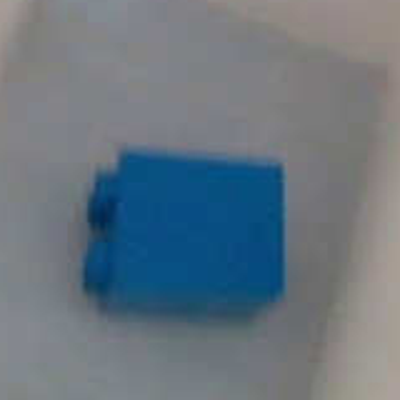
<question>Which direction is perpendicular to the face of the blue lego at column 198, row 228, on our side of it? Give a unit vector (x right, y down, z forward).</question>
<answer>(0.17, -0.32, -0.93)</answer>
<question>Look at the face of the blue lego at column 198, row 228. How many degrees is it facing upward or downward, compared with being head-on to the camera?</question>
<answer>Up by 17 deg.</answer>
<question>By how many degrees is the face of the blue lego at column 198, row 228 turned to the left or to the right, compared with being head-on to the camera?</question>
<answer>Right by 10 deg.</answer>
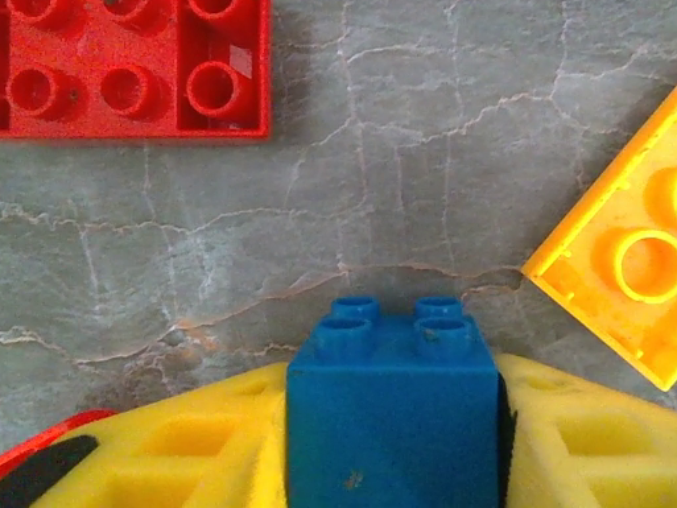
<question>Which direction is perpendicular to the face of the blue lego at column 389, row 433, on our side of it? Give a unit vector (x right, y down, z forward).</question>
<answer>(-0.16, 0.08, -0.98)</answer>
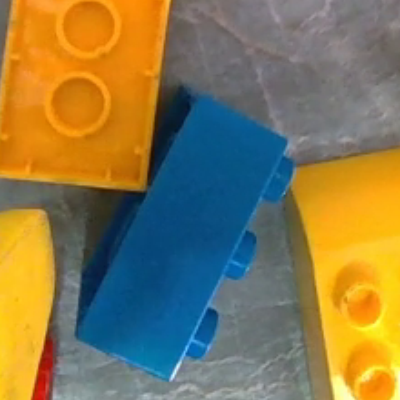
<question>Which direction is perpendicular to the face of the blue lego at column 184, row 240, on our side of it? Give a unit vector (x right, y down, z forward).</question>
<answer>(0.12, 0.22, -0.97)</answer>
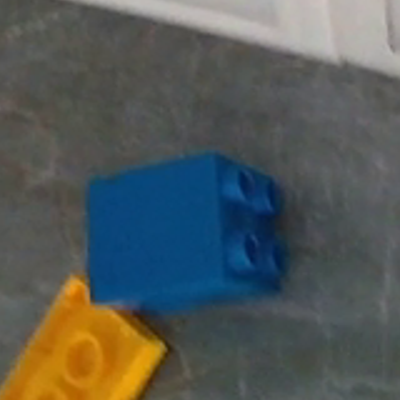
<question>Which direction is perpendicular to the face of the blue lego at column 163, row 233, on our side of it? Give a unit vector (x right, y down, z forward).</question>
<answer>(-0.48, -0.15, -0.86)</answer>
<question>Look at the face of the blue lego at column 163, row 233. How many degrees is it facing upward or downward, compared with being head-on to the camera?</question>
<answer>Up by 9 deg.</answer>
